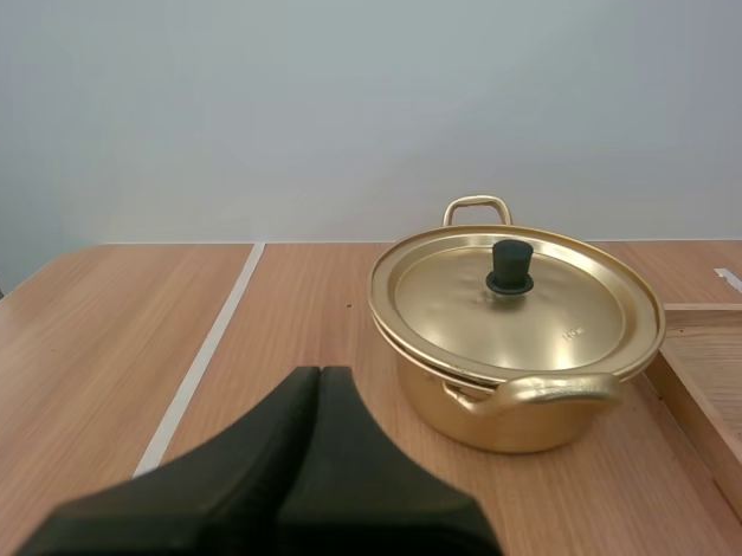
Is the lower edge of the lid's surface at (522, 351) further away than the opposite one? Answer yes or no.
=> no
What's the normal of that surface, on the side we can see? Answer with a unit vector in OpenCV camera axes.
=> x=-0.05, y=-0.86, z=-0.51
